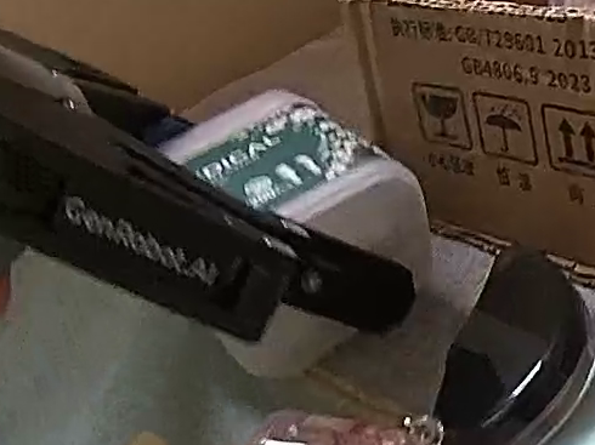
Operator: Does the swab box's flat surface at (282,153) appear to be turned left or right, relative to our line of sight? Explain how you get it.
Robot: Normal (right, down, forward): x=-0.25, y=-0.82, z=-0.52
Result: Left
